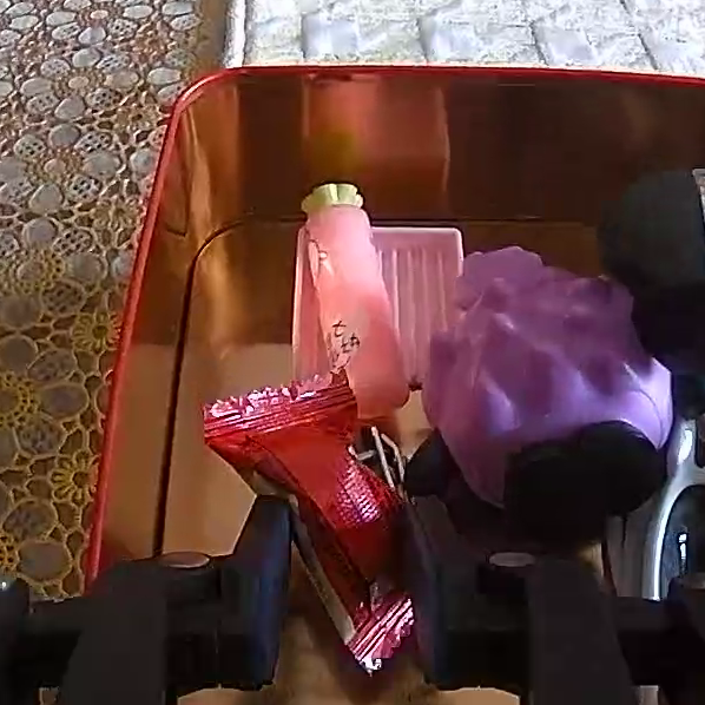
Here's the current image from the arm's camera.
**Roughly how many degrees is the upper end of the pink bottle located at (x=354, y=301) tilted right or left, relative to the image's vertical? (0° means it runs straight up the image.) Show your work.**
Ends: upper (x=325, y=185); lower (x=383, y=417)
Result: Left by 14°.

